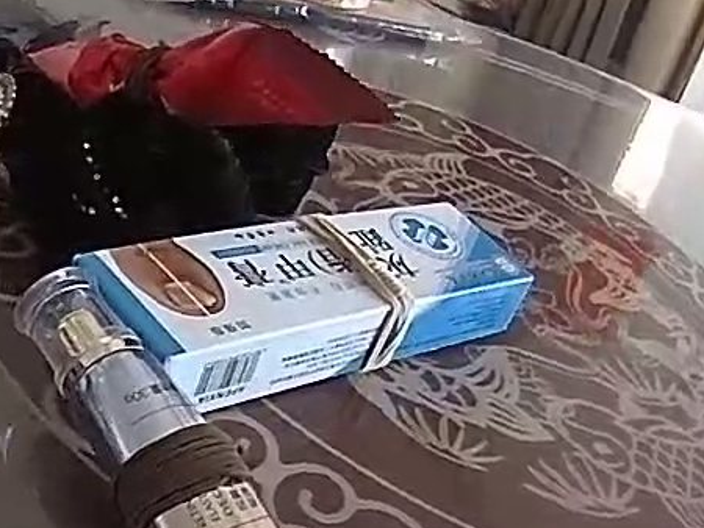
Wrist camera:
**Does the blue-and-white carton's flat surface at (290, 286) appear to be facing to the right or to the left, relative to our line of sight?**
Right

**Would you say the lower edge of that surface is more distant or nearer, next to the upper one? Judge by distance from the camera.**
Nearer

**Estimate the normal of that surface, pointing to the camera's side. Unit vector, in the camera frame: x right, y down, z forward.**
x=0.35, y=-0.81, z=-0.48

